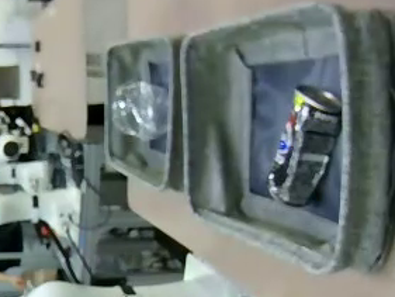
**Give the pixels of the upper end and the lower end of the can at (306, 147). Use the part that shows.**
(325, 90) and (283, 203)

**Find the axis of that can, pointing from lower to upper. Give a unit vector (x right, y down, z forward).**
x=0.27, y=-0.86, z=-0.44

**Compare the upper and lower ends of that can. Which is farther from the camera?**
lower

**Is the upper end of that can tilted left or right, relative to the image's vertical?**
right

